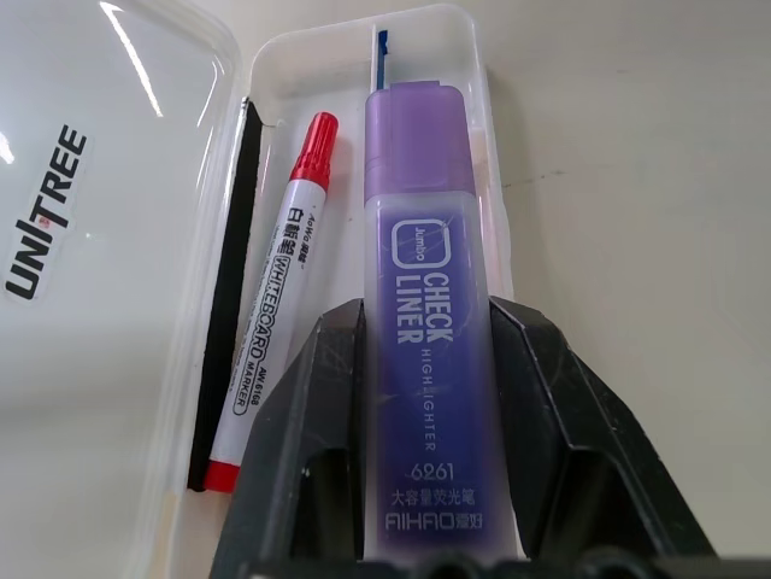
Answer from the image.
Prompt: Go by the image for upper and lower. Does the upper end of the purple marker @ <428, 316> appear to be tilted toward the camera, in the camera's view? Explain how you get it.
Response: Ends: upper <409, 82>; lower <448, 562>
Axis, lower to upper (right, down, forward): [-0.04, -0.92, 0.40]
Result: No.

